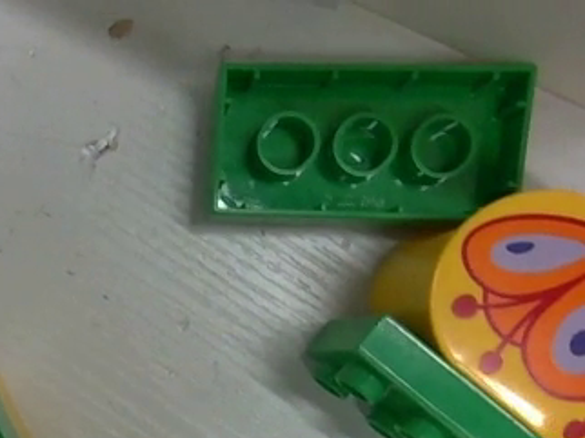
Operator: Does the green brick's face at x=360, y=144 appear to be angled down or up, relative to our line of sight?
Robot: Up.
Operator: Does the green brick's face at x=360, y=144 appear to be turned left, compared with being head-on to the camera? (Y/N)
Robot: N
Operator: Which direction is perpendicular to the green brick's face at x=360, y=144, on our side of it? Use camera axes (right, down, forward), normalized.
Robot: x=0.24, y=-0.09, z=-0.97
